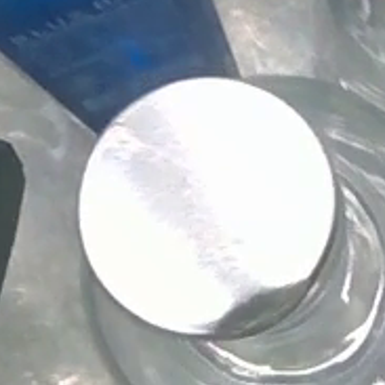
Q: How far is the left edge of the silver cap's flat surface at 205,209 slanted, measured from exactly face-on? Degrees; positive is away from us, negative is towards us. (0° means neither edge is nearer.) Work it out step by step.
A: Normal (right, down, forward): (-0.12, -0.17, -0.98)
Result: 6
